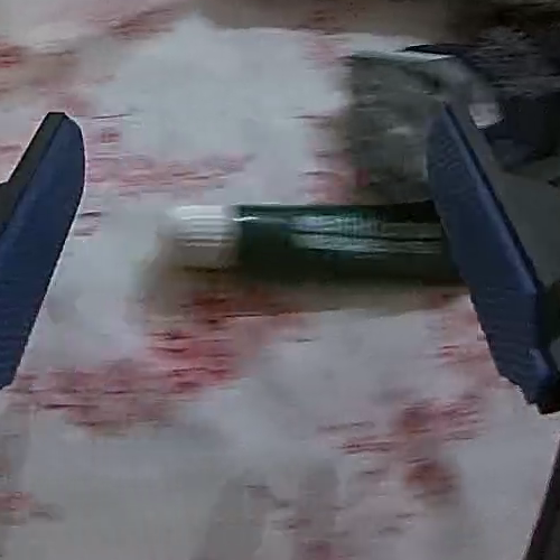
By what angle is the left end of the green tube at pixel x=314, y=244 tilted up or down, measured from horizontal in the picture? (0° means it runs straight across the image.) 2 deg up
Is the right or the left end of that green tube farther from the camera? right
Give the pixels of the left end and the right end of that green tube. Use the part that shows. x=166, y=234 and x=461, y=244
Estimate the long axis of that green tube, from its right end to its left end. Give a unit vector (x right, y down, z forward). (-0.96, -0.03, -0.27)
